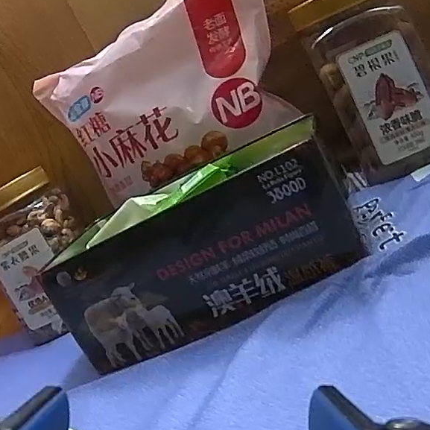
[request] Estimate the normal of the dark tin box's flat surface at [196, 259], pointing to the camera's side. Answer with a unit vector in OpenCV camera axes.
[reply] [-0.18, 0.30, -0.94]
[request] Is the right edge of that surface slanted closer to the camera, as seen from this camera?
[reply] Yep
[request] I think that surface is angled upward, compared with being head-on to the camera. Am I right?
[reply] Nope
